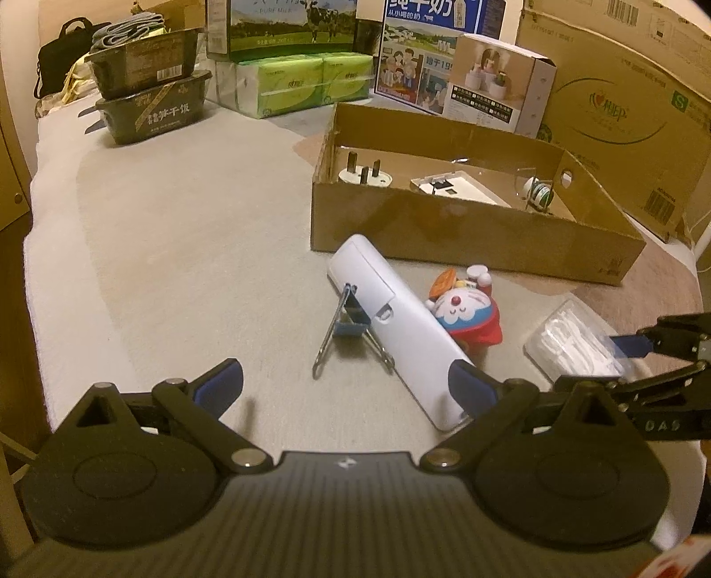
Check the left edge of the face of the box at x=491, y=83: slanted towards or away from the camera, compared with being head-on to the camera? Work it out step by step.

Normal (right, down, forward): (-0.73, 0.45, -0.51)
Result: Away from the camera

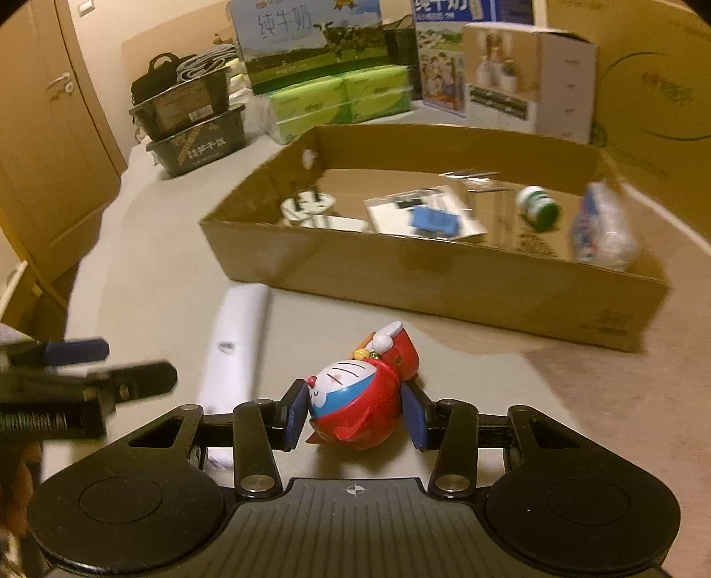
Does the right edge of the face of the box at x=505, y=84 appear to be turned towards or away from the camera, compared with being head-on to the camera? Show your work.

Normal (right, down, forward): (-0.90, 0.38, -0.19)
Result: Towards the camera

